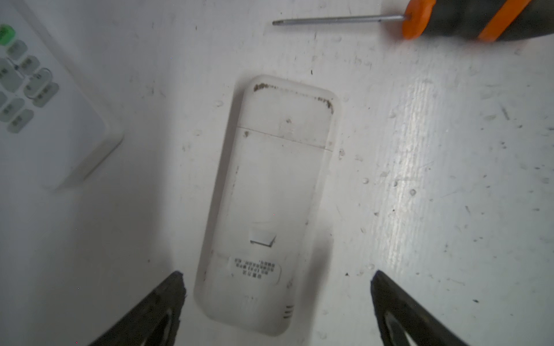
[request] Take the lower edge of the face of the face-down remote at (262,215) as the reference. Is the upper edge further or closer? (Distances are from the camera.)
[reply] Closer.
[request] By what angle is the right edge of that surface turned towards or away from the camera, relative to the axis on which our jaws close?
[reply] Towards the camera by 2°.
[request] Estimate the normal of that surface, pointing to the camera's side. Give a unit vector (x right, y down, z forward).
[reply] [-0.01, 0.08, -1.00]
